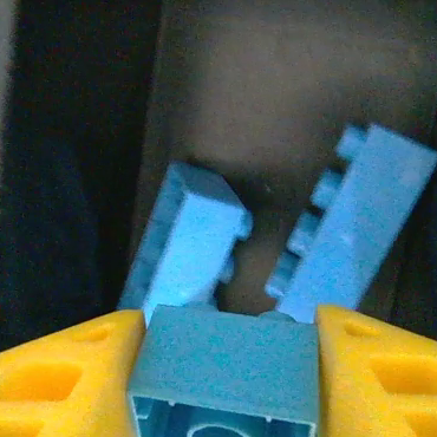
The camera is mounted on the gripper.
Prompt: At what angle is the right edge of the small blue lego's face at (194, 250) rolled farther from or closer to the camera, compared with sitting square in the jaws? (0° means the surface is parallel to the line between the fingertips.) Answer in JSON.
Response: {"direction": "farther", "degrees": 7}

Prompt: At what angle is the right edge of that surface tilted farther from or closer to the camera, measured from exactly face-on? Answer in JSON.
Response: {"direction": "farther", "degrees": 5}

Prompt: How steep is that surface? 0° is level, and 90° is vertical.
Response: 25 degrees

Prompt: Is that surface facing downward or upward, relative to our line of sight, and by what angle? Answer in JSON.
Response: {"direction": "down", "degrees": 26}

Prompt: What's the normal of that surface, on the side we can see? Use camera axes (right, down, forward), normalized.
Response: x=0.12, y=0.38, z=-0.92

